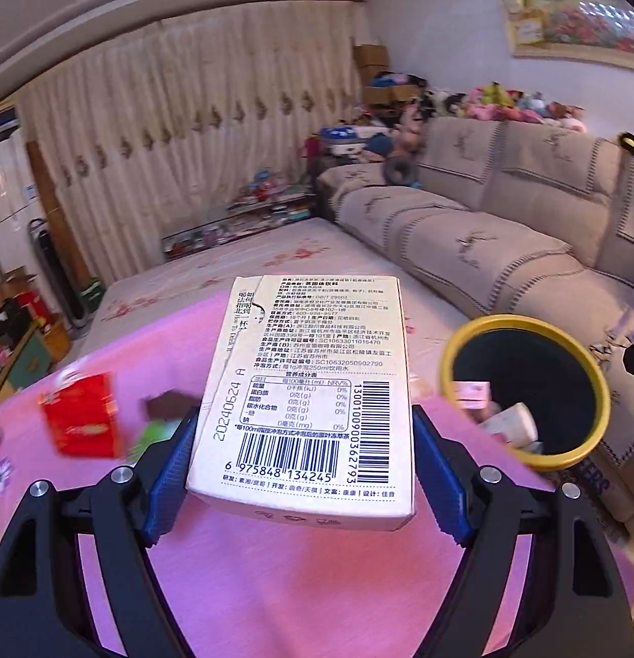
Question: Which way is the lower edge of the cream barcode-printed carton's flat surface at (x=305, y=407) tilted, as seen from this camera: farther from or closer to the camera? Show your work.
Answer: Normal (right, down, forward): x=-0.07, y=-0.66, z=-0.74
Result: Closer to the camera

